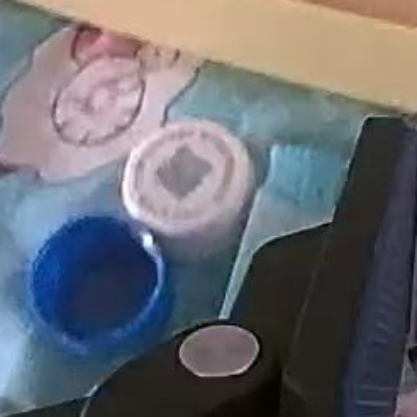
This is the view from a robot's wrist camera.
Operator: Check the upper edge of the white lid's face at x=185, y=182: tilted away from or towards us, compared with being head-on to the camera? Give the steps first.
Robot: Normal (right, down, forward): x=-0.29, y=-0.50, z=-0.82
Result: Away
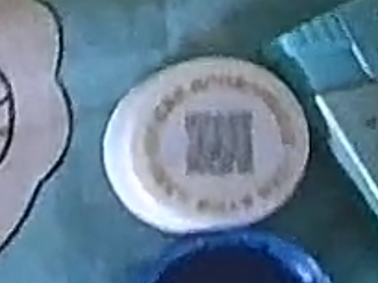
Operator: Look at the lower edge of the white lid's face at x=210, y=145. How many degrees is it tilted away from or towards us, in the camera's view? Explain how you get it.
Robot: Normal (right, down, forward): x=0.25, y=-0.09, z=-0.96
Result: 5 degrees towards
